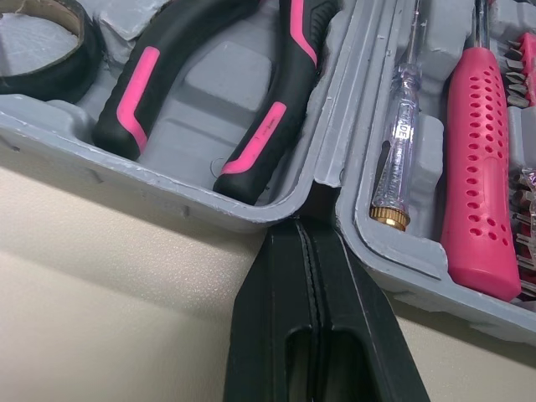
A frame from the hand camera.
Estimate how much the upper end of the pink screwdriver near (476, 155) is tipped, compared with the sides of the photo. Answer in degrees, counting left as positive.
0
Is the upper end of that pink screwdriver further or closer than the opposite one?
Further
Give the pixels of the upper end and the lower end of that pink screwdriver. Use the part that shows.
(475, 0) and (476, 297)
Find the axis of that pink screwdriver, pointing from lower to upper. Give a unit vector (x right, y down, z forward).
x=0.30, y=-0.83, z=0.47
